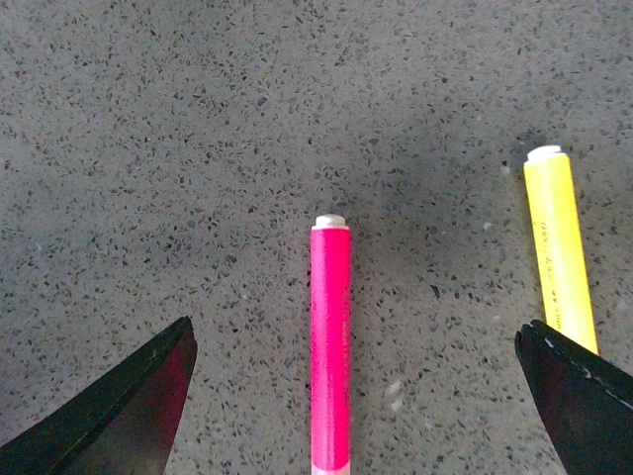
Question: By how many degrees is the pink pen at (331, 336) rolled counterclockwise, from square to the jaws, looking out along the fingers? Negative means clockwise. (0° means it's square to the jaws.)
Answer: 2

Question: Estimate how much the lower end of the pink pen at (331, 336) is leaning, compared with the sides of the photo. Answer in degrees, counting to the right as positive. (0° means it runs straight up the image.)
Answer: 1

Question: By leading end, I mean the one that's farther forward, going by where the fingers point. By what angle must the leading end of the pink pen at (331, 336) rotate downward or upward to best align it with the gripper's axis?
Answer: Turn it 57 degrees downward

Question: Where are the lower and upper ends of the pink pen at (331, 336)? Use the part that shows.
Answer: (332, 474) and (329, 215)

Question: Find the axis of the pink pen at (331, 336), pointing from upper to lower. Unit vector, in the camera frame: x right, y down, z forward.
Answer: [0.01, 1.00, -0.06]

